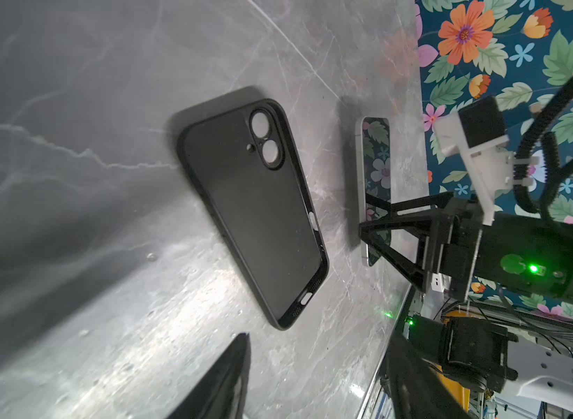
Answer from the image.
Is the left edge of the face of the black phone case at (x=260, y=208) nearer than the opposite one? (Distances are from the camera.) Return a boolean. True
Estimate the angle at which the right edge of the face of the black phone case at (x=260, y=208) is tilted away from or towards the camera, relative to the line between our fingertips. 52° away
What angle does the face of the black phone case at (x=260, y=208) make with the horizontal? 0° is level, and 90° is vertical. 1°
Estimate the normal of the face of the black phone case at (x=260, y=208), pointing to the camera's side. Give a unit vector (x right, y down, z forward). x=0.70, y=0.07, z=-0.71
